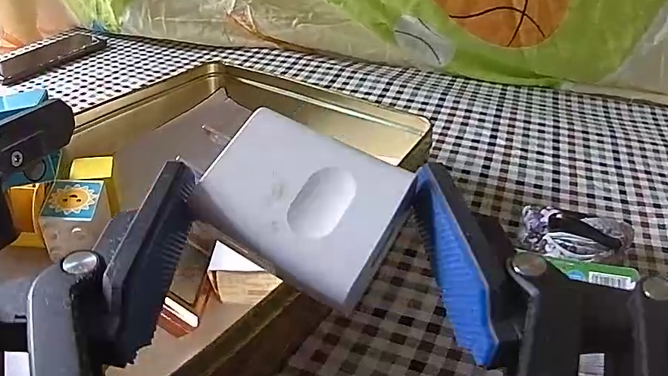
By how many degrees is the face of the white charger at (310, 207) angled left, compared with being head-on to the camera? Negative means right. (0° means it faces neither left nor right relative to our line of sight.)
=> 6
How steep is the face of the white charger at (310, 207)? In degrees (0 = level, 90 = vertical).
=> 35 degrees
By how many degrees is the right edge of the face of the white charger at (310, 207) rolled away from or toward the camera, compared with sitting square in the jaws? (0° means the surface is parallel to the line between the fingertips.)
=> 7 degrees toward the camera
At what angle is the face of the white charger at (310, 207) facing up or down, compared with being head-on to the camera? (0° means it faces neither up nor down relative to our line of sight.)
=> 17 degrees up
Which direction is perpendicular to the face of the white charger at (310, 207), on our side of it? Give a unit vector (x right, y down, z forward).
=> x=-0.06, y=-0.33, z=-0.94
